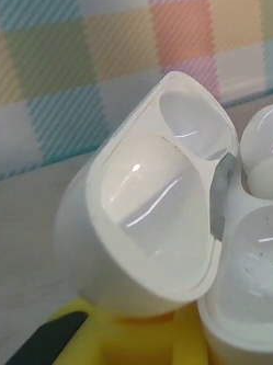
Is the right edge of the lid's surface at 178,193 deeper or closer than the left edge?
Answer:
deeper
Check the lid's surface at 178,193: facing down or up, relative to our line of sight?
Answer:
up
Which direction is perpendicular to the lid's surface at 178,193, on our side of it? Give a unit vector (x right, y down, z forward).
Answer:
[0.58, -0.55, -0.60]
